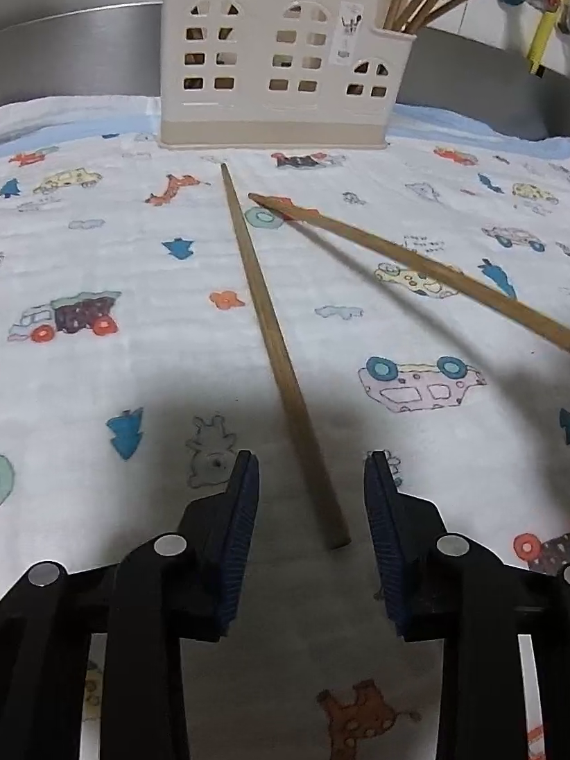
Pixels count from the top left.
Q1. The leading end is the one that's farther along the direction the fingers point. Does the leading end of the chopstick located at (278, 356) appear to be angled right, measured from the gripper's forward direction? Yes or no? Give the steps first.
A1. Ends: upper (222, 163); lower (340, 547)
Axis, lower to upper (right, down, forward): (-0.24, -0.79, 0.56)
Fingers: (0.05, -0.32, 0.95)
Result: No

